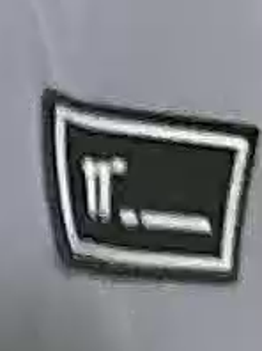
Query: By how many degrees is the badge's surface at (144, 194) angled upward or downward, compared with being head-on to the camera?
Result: 17° upward
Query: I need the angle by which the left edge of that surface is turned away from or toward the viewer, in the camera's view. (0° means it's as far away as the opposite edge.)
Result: 35° toward the viewer
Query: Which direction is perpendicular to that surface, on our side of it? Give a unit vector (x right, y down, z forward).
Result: x=0.55, y=-0.26, z=-0.80
